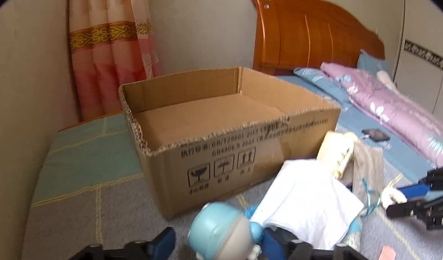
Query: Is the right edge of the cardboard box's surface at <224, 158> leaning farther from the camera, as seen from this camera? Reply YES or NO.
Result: YES
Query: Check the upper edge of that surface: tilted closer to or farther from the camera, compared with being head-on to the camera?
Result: closer
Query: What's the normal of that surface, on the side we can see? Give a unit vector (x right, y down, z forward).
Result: [0.52, 0.42, -0.74]
